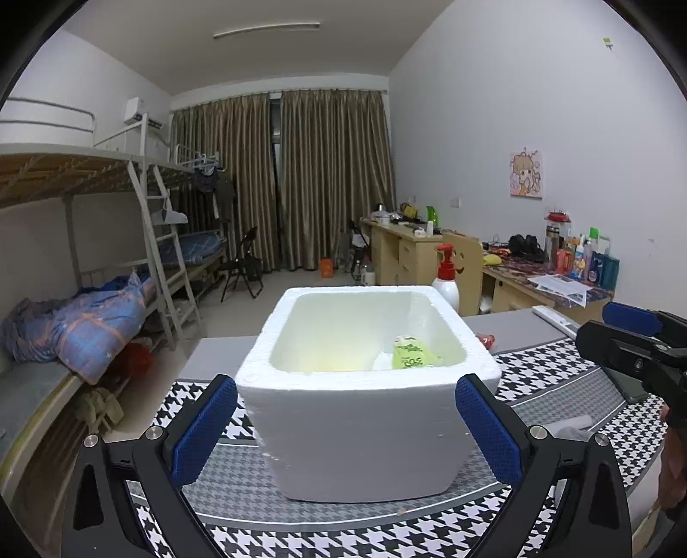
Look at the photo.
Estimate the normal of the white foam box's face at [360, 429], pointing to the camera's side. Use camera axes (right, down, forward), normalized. [-0.02, 0.29, -0.96]
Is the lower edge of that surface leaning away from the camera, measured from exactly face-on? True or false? true
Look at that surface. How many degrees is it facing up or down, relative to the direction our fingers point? 6° down
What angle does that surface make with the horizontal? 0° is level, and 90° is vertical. 90°
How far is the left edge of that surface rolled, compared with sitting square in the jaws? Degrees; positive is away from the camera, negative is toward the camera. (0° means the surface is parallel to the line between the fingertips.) 1
